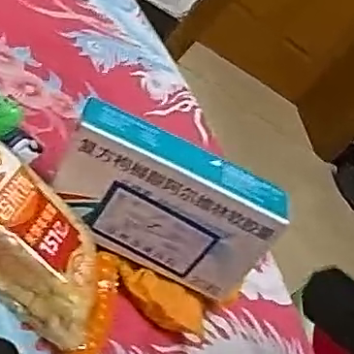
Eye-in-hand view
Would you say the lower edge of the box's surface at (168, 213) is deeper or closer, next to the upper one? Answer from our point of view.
deeper
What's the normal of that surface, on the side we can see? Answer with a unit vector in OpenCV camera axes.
[-0.07, 0.58, -0.81]
